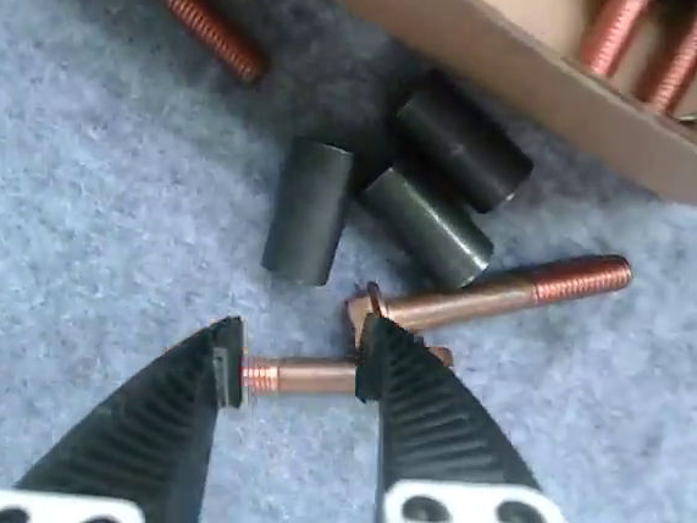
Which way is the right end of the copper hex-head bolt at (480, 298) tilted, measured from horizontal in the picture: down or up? Up.
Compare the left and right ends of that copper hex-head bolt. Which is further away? Right.
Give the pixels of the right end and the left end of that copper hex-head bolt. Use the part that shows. (631, 270) and (349, 323)
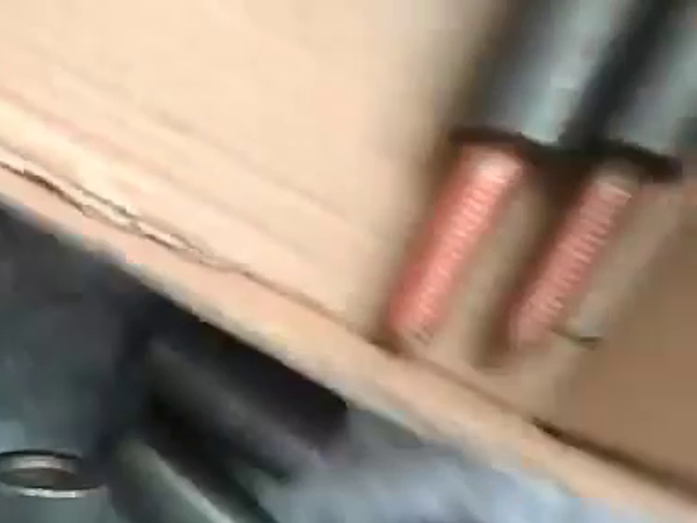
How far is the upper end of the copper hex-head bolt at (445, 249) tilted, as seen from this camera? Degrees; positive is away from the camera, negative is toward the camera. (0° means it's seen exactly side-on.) 5
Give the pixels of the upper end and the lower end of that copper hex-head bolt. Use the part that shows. (500, 142) and (394, 347)
